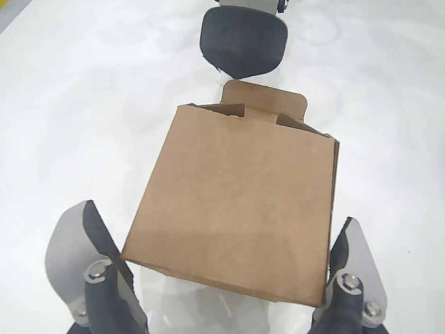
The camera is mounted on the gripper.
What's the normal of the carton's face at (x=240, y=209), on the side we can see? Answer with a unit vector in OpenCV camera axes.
[0.01, -0.51, -0.86]
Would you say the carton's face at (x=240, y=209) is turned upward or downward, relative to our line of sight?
Upward.
